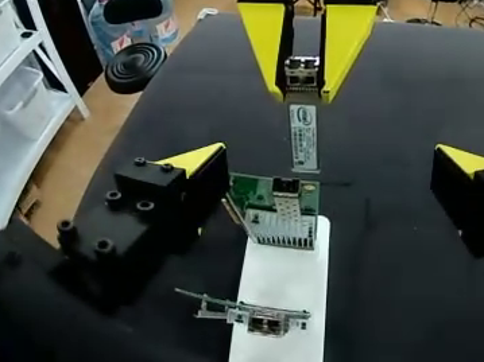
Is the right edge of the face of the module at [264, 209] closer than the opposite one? Yes.
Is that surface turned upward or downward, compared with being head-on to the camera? Down.
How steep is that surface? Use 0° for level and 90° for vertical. 84°.
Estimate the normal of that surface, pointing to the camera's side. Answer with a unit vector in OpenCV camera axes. [-0.21, 0.83, -0.52]
